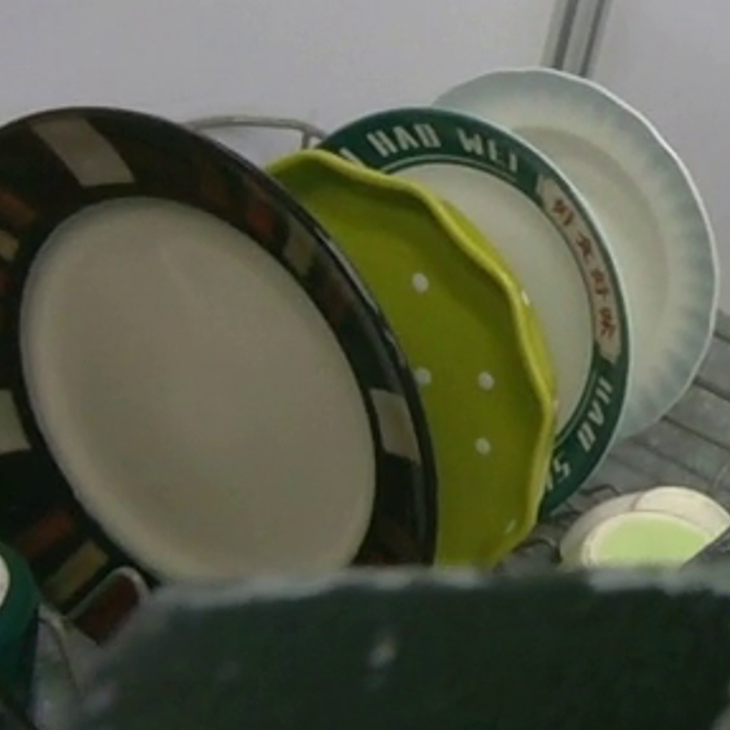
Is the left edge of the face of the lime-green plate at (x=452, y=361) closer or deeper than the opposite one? Deeper.
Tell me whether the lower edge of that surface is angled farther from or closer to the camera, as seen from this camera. Farther from the camera.
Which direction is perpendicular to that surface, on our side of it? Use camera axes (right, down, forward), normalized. [-0.63, 0.22, -0.75]
